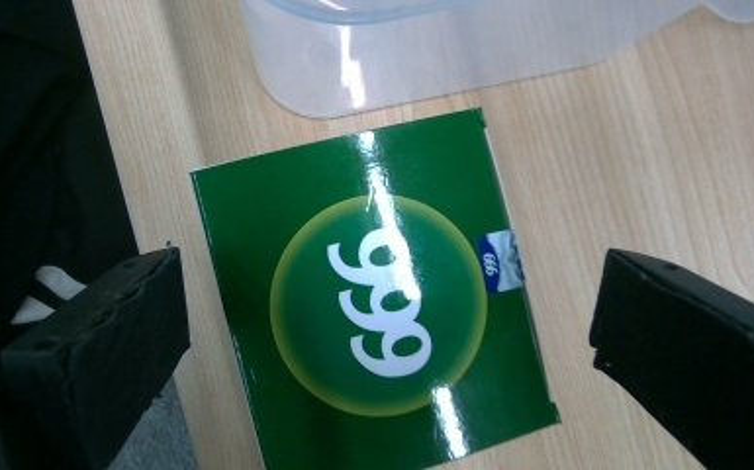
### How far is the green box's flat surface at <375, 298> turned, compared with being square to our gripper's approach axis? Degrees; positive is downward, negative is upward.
-19

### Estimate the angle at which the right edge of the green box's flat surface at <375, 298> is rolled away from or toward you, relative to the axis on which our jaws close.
away by 5°

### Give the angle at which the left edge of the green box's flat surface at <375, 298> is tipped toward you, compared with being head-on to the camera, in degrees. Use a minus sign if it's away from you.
9

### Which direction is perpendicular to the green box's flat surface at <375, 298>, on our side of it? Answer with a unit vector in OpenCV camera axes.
x=0.16, y=-0.02, z=-0.99

